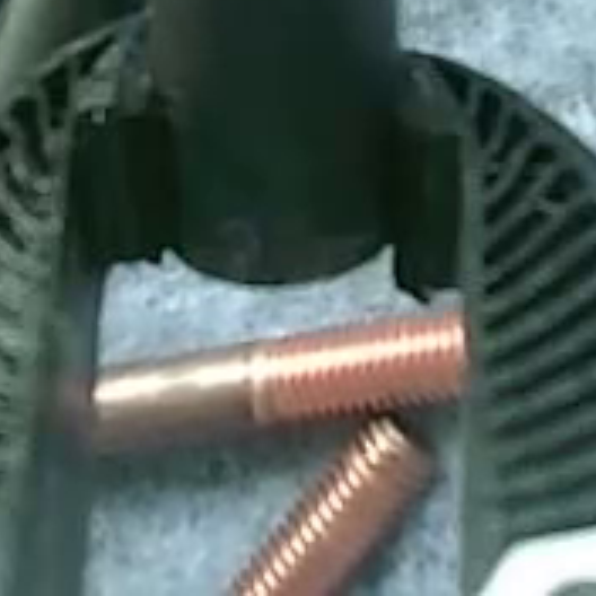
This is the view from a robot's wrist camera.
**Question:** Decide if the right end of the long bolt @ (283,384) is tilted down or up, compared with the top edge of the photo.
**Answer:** Up.

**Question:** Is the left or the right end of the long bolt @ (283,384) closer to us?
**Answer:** Right.

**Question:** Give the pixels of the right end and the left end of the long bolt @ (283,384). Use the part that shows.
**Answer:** (468,353) and (94,415)

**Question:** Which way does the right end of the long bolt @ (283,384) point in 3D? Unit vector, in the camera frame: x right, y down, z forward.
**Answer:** [0.93, -0.15, -0.32]

